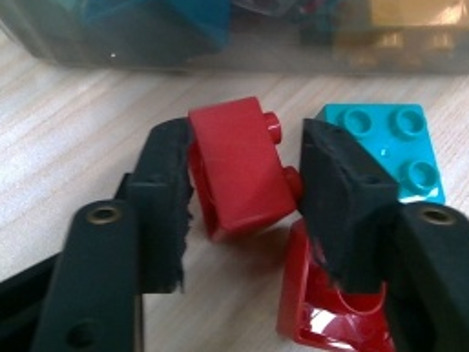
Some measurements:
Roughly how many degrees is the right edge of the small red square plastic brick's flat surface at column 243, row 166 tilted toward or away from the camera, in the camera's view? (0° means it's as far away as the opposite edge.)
6° away from the camera.

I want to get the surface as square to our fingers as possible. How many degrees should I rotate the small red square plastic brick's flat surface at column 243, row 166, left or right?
Turn it 2° left.

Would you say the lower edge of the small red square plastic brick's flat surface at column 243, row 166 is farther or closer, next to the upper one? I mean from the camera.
Closer.

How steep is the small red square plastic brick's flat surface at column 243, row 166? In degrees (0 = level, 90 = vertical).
5°.

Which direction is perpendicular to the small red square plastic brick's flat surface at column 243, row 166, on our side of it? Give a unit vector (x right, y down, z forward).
[0.08, -0.33, -0.94]

